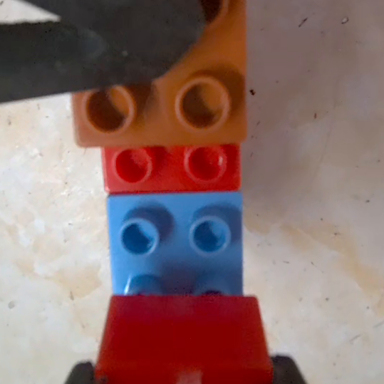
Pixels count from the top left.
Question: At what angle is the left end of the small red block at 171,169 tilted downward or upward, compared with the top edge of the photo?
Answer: Downward by 2 deg

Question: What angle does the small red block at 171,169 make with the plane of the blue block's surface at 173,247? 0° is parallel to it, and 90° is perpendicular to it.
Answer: 0 deg

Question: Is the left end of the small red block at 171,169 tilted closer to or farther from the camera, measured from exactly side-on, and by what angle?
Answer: Farther from the camera by 4 deg

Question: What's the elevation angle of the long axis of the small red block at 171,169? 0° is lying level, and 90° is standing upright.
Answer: 0 deg

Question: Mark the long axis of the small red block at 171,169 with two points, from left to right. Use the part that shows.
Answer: 102,172 and 240,167

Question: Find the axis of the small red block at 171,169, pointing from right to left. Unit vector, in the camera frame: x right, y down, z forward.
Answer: (-1.00, 0.03, 0.03)

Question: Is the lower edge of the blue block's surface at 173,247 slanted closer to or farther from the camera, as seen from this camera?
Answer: Farther from the camera

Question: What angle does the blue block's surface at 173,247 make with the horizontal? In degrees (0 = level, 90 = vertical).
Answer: 4 deg

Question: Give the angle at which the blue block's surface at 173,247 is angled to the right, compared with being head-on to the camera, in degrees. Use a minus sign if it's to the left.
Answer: -4

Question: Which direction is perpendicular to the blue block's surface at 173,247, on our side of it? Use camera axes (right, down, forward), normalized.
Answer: (-0.02, 0.29, -0.96)

